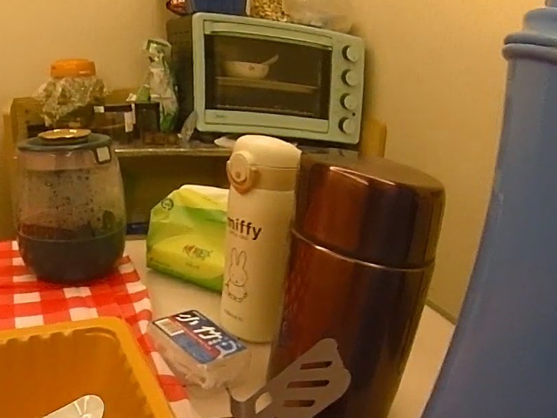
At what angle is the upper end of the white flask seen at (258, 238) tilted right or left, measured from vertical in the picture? Right by 4 degrees.
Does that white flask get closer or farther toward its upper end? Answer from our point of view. Closer.
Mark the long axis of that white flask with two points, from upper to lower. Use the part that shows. (262, 134) and (249, 343)
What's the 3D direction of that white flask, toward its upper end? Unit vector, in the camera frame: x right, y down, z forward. [0.09, -0.97, -0.23]
